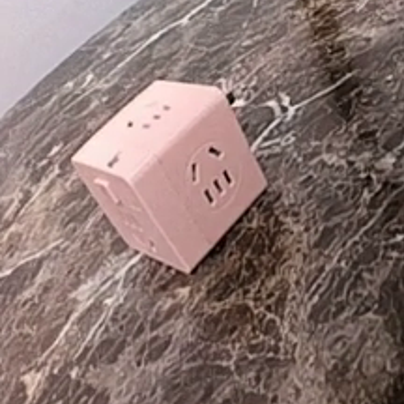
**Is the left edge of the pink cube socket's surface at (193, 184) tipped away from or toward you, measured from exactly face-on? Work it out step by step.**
Normal (right, down, forward): x=0.59, y=0.18, z=-0.78
Result: toward

